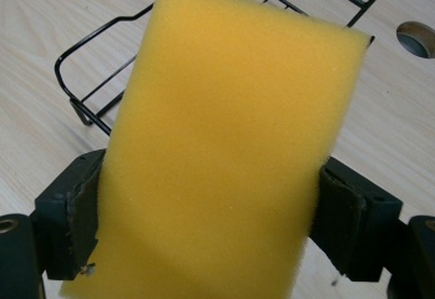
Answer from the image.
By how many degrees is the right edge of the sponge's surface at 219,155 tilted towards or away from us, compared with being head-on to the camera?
away by 6 degrees
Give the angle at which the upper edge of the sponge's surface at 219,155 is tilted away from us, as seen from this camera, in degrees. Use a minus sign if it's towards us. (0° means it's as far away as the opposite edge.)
-4
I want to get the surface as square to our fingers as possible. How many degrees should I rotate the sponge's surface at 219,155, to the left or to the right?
turn it right by 3 degrees
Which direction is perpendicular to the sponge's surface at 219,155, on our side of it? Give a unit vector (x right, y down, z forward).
(0.10, 0.05, -0.99)
